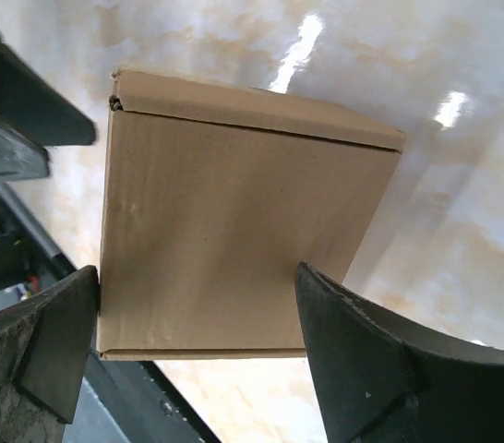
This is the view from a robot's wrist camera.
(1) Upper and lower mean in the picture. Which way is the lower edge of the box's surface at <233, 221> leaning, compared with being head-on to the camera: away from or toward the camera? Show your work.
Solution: Normal (right, down, forward): [0.27, 0.45, -0.85]
Result: Away.
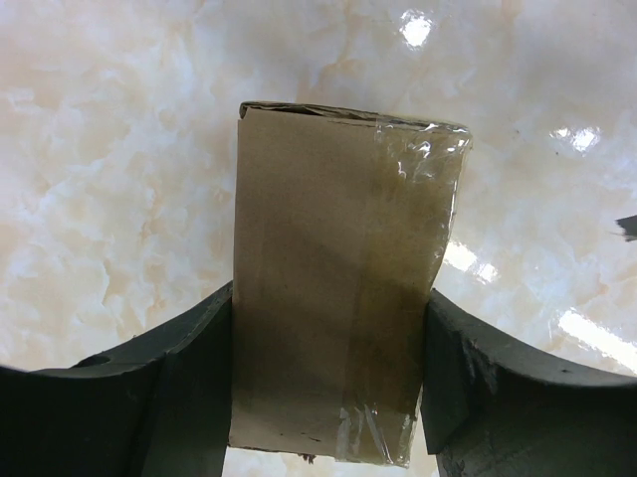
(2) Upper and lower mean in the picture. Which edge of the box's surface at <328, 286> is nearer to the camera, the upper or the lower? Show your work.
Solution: Normal (right, down, forward): [-0.05, 0.22, -0.97]
Result: Upper.
